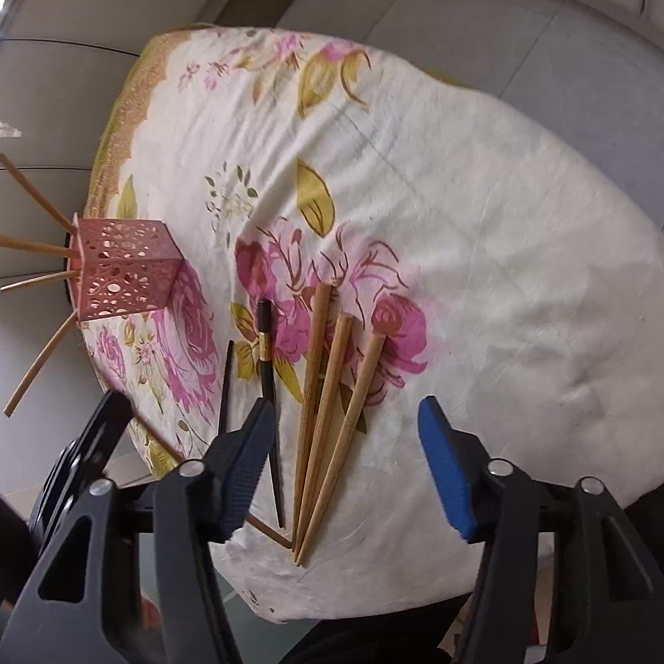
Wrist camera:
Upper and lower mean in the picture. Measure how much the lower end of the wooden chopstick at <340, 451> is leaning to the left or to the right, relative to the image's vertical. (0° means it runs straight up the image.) 19 deg to the left
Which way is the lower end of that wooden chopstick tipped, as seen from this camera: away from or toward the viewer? Away from the viewer
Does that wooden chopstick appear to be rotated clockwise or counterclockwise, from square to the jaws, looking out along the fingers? Clockwise
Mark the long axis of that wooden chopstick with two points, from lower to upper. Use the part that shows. <299, 565> and <379, 333>
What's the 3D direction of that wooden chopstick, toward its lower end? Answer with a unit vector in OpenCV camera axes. (-0.24, 0.91, 0.34)
